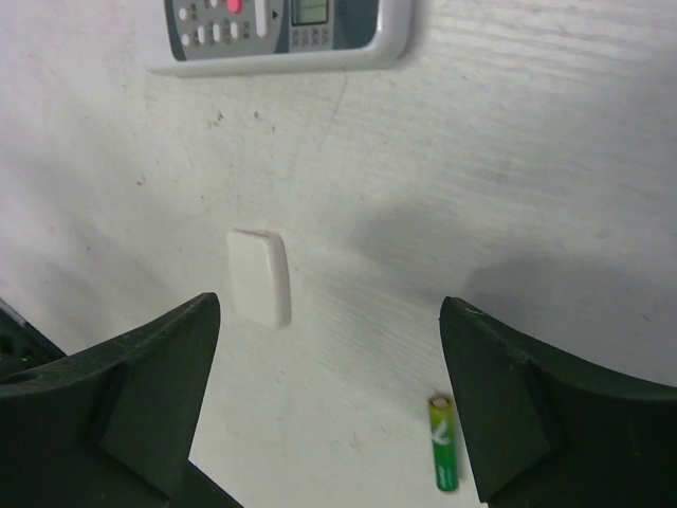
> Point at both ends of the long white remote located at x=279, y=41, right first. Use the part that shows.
x=411, y=38 and x=140, y=45
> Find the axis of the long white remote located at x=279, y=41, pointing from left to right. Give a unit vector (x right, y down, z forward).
x=0.84, y=0.23, z=-0.48
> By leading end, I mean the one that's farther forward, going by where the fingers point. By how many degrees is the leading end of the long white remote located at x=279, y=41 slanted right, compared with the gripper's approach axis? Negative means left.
-60
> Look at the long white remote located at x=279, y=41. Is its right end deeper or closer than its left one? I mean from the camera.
Closer.
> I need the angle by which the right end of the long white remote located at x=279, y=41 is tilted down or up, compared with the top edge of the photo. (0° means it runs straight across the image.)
Up by 1 degree.
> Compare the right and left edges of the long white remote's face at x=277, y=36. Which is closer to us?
Right.
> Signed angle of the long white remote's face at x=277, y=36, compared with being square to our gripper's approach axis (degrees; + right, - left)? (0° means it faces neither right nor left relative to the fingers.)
-37
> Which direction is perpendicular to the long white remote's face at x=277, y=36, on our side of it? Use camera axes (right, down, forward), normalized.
x=-0.54, y=0.30, z=-0.78
